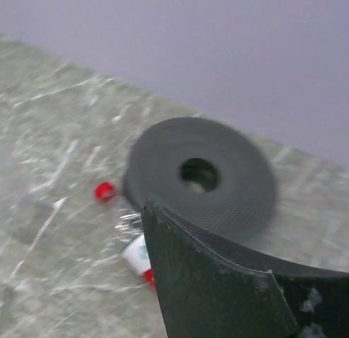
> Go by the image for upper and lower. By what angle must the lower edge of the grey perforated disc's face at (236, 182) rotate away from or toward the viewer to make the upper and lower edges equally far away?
Turn it 30 degrees away from the viewer.
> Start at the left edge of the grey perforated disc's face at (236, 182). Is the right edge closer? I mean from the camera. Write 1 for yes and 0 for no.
0
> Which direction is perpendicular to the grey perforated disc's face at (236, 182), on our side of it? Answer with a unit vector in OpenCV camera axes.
(0.25, -0.50, -0.83)
